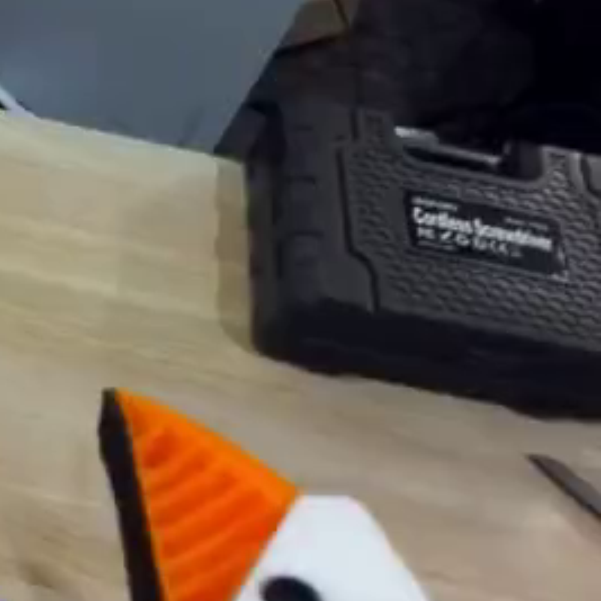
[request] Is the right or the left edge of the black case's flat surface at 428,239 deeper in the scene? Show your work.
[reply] Normal (right, down, forward): x=0.47, y=-0.49, z=-0.74
Result: right
